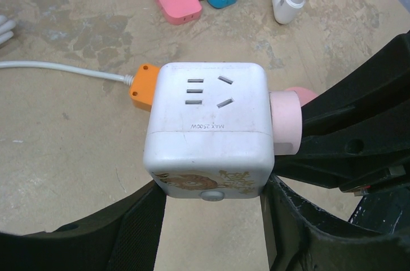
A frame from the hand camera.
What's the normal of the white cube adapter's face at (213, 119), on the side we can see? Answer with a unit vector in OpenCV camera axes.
x=-0.08, y=-0.50, z=-0.86
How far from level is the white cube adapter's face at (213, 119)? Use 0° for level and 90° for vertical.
22°
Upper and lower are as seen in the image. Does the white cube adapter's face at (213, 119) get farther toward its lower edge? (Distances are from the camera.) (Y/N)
N
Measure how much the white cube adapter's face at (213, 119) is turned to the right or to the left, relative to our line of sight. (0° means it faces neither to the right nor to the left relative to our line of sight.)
left by 3°
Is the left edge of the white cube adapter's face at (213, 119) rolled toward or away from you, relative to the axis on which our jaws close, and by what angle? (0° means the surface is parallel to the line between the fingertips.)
0°
